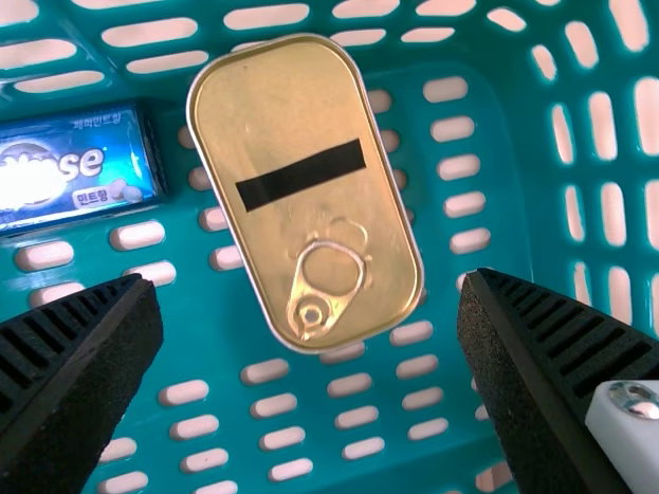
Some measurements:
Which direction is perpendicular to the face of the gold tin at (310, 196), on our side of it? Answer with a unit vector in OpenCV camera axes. x=0.14, y=0.13, z=-0.98
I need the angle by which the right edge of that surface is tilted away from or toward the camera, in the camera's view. away from the camera by 6 degrees
